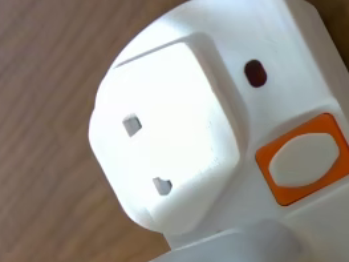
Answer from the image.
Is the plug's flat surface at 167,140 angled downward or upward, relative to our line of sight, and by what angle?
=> 8 degrees down
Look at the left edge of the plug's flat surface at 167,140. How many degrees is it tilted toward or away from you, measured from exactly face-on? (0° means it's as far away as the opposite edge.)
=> 48 degrees away
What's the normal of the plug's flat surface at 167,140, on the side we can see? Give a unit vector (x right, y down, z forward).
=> (-0.74, 0.08, -0.67)
